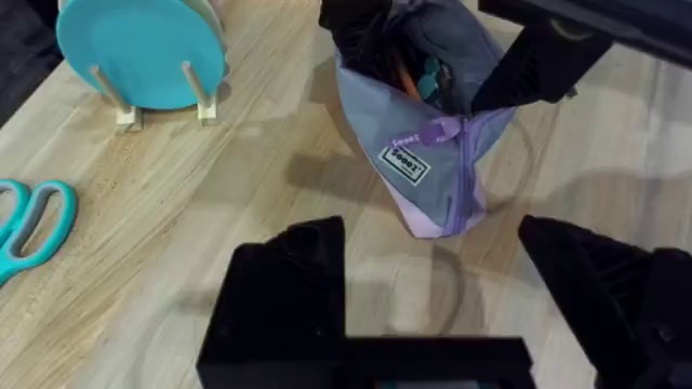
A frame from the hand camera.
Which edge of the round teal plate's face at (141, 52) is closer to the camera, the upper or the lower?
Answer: upper
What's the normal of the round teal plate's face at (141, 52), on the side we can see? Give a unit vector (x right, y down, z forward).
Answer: [0.15, 0.86, -0.49]
